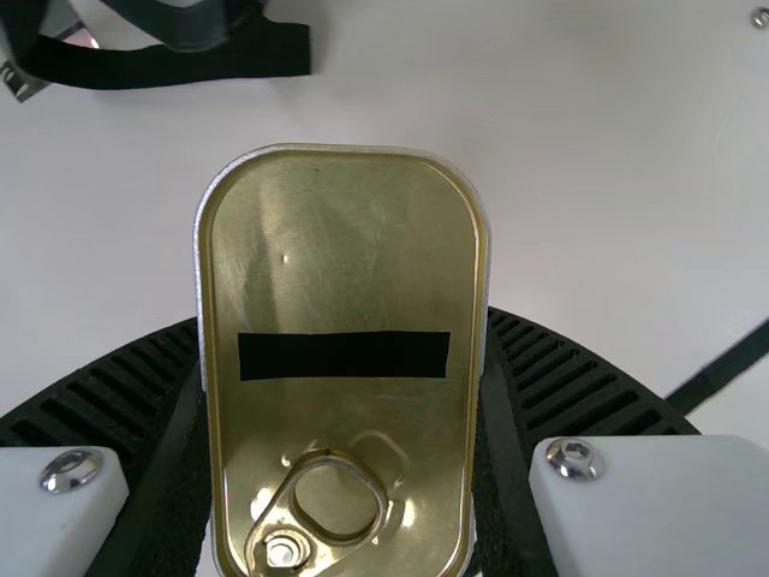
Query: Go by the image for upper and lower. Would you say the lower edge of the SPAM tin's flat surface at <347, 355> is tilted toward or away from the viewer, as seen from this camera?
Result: Away from the viewer
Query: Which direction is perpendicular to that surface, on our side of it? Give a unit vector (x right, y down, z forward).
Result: (0.05, 0.09, -0.99)
